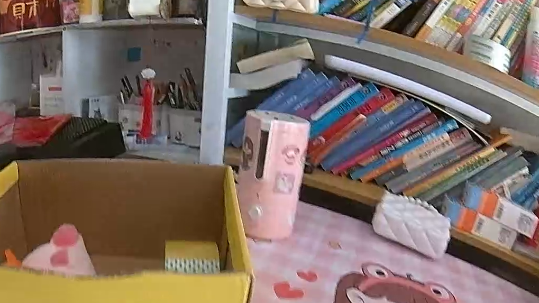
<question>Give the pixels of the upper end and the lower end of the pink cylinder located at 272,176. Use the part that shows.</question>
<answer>280,112 and 263,241</answer>
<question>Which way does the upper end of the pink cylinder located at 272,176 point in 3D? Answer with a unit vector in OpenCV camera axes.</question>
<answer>x=0.13, y=-0.97, z=-0.22</answer>
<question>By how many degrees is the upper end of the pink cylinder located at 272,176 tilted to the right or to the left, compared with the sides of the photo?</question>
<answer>7° to the right</answer>
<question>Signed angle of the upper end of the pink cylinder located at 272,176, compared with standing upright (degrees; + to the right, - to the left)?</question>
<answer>-1</answer>
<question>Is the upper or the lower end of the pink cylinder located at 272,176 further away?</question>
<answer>the lower end</answer>
